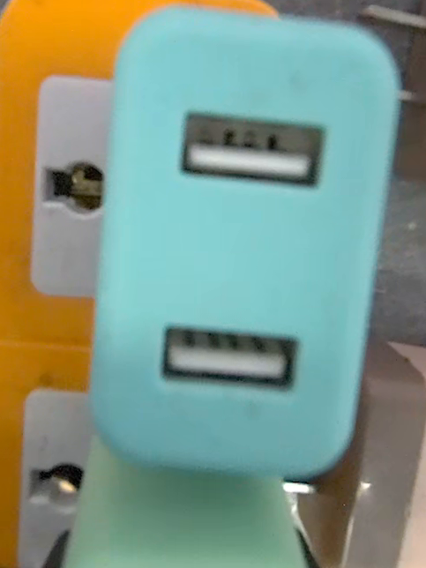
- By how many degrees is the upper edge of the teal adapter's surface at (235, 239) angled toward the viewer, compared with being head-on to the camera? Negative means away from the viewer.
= 10
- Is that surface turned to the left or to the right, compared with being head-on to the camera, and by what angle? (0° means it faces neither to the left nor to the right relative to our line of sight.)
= 8 deg right
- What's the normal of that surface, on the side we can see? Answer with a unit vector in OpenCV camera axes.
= x=0.10, y=0.23, z=-0.97
